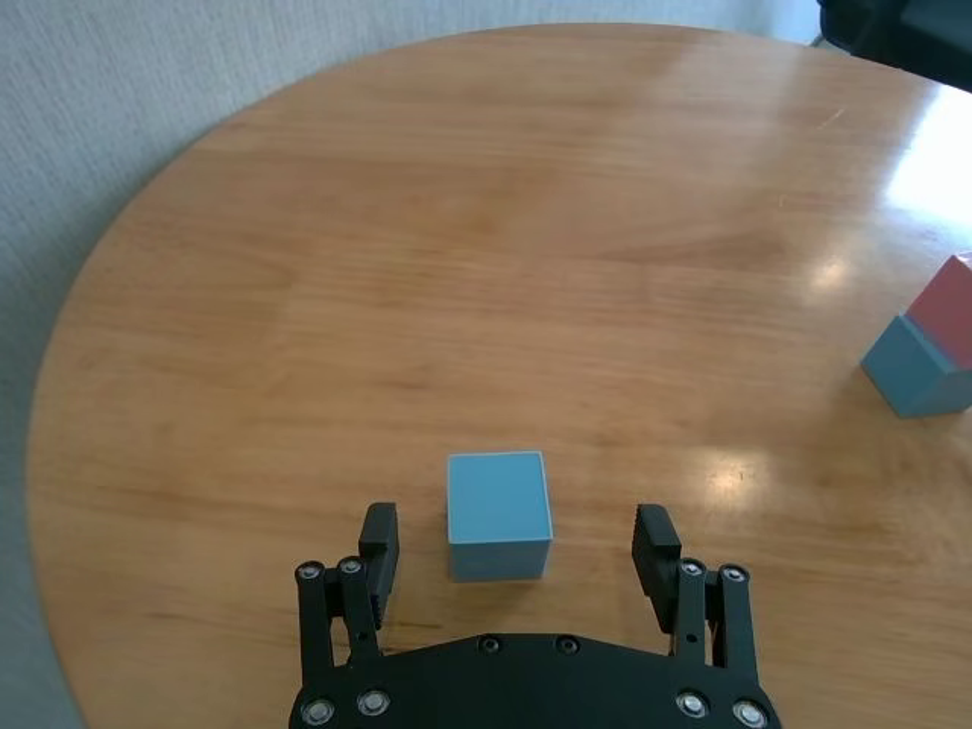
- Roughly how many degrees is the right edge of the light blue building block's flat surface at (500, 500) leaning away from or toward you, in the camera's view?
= Away from me by 1°
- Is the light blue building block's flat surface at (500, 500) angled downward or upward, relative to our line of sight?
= Upward
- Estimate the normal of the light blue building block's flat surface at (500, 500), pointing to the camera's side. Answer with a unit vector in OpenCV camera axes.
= (0.00, -0.65, -0.76)
